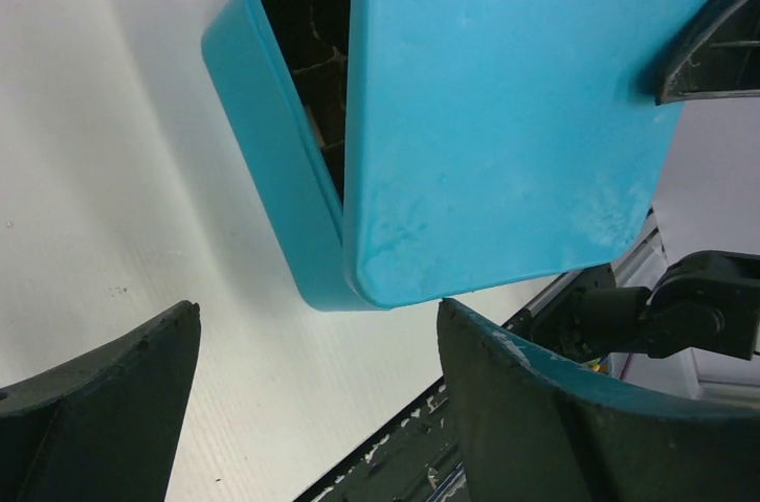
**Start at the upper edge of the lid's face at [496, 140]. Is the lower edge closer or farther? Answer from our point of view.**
Farther

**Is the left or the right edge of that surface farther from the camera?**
Right

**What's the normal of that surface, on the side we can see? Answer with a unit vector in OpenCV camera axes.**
(0.45, 0.31, -0.84)

